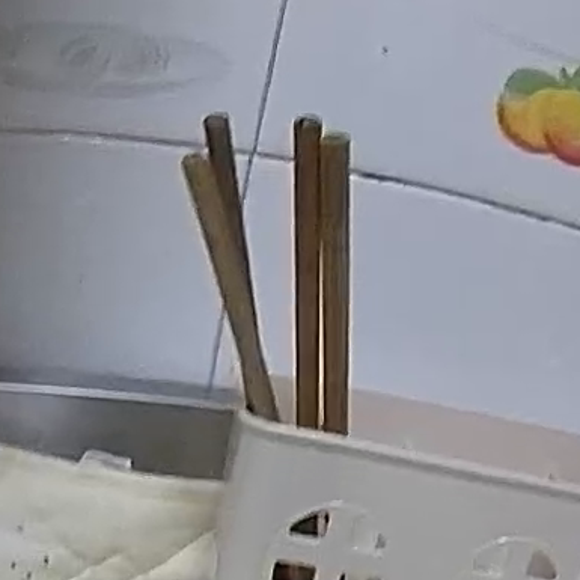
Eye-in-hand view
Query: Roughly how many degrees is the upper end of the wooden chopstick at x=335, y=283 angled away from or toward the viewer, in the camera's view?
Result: 30° toward
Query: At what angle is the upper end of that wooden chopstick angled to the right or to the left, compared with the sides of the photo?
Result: 0°
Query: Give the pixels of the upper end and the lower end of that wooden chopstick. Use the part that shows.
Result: x=334, y=133 and x=335, y=434
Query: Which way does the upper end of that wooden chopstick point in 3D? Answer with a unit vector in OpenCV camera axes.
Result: (-0.03, -0.87, -0.49)
